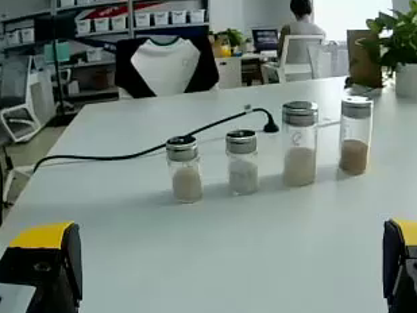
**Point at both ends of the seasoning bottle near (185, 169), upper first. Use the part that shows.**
(181, 136) and (188, 202)

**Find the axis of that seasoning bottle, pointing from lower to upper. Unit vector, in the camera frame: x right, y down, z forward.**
x=-0.06, y=-0.92, z=-0.38

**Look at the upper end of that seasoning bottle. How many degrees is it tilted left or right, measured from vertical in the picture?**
6° left

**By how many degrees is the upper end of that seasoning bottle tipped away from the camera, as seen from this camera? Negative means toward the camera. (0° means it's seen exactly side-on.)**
-25

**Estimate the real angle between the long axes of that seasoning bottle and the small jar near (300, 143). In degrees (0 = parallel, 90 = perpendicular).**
3°

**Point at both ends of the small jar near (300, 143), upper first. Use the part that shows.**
(300, 101) and (299, 185)

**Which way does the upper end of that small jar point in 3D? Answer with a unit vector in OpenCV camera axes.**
x=-0.10, y=-0.91, z=-0.41

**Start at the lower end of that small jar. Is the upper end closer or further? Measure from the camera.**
Closer

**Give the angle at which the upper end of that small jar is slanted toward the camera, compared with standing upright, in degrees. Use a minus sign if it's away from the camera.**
0

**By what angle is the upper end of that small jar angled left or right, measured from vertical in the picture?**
1° right

